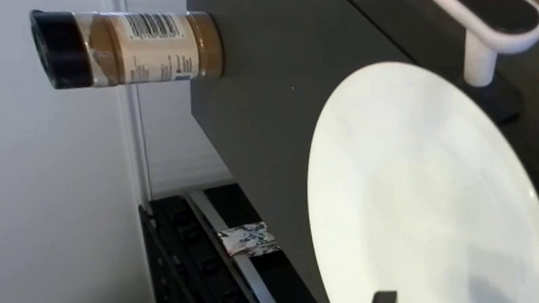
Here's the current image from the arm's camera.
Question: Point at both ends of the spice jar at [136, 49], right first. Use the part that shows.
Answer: [220, 43] and [39, 56]

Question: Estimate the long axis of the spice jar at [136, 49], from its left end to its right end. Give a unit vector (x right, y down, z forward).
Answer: (0.92, -0.22, 0.34)

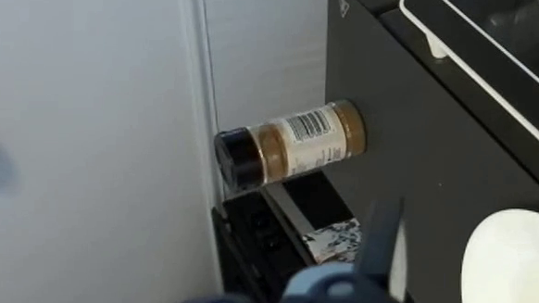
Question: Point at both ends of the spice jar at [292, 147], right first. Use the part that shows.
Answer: [364, 123] and [216, 172]

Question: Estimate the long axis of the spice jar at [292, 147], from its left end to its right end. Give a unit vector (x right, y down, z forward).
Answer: (0.93, -0.31, 0.21)

